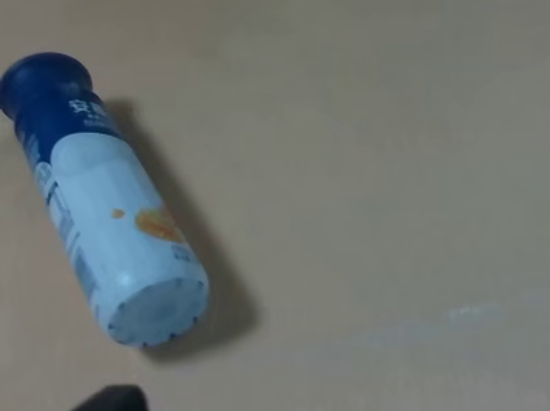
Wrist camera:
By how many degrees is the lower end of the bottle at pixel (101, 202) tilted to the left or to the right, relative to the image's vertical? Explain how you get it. Ends: lower (169, 339); upper (29, 56)
Result: 26° right
